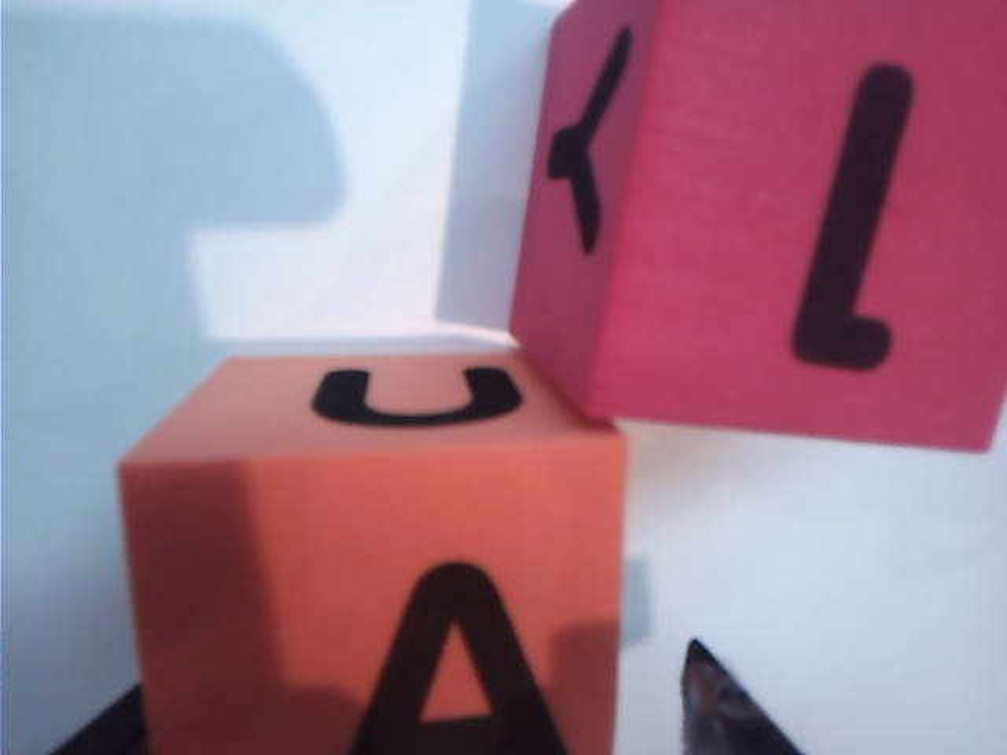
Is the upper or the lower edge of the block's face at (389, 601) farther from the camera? The lower edge.
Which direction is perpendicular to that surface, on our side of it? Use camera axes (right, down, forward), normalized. [0.16, 0.18, -0.97]
